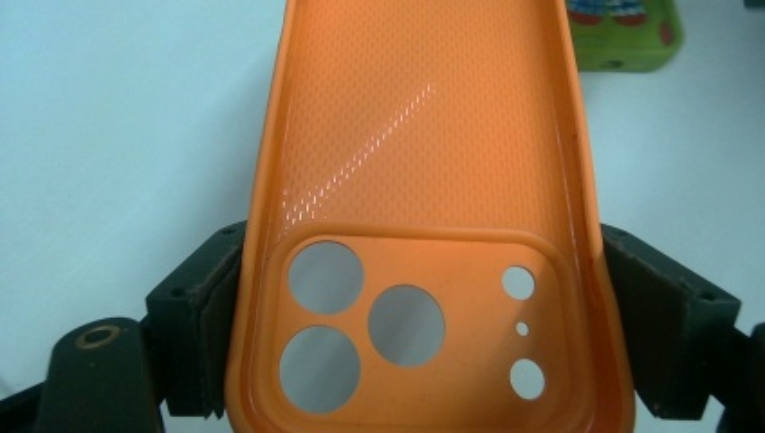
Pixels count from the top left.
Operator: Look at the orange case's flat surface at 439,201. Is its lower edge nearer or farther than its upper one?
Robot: nearer
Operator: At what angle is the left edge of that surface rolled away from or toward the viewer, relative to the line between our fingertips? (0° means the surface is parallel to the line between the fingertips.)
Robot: 1° toward
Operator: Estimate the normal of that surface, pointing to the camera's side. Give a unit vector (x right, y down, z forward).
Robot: [0.02, -0.35, -0.94]
